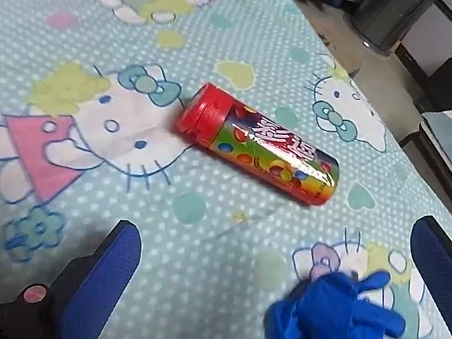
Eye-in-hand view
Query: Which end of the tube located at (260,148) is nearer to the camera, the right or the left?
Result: left
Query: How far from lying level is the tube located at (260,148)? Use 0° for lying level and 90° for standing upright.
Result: 1°
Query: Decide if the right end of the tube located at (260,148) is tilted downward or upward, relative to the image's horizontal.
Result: down
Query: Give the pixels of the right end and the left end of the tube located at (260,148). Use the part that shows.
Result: (334,192) and (187,103)
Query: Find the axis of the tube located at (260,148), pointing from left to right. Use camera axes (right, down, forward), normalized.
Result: (0.85, 0.51, 0.12)
